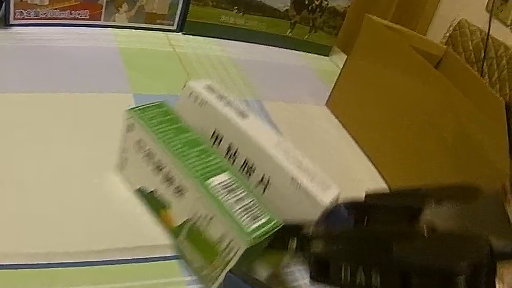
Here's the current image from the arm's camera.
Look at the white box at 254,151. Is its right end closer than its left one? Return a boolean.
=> True
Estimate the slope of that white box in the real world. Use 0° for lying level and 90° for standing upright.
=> 1°
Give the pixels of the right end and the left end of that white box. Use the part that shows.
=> 322,218 and 182,88
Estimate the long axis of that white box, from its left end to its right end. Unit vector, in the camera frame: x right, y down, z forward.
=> (0.71, 0.62, -0.34)
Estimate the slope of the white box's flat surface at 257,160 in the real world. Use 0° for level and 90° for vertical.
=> 74°
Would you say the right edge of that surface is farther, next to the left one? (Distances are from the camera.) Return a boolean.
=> False
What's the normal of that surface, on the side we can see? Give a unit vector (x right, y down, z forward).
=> (-0.48, 0.02, -0.88)
